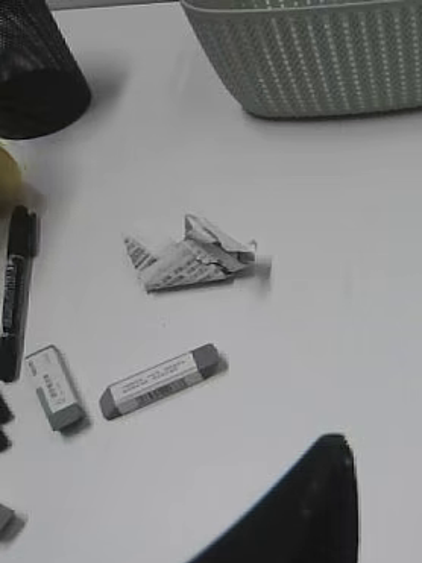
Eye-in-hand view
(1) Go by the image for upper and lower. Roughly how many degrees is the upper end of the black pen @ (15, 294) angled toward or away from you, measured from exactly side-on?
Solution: 42 degrees away from me.
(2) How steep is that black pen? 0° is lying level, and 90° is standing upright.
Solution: 1 degree.
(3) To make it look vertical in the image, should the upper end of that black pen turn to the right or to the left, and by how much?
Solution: Turn it 6 degrees to the left.
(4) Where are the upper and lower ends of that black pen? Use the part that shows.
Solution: (25, 207) and (6, 381)
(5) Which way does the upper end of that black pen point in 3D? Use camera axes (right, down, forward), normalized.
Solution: (-0.05, -0.73, 0.68)
